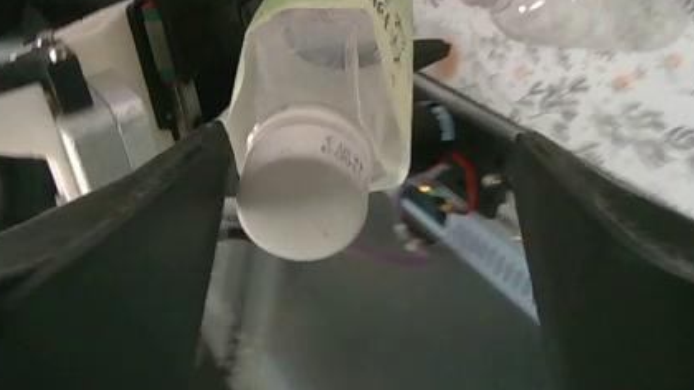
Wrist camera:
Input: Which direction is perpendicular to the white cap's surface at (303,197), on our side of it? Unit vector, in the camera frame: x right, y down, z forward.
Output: [-0.02, 0.48, -0.88]
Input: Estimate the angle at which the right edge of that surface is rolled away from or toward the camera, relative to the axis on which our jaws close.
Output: 1° away.
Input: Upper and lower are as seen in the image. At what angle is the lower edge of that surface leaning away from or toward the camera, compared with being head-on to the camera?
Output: 29° away.
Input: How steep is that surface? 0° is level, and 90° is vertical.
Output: 61°.
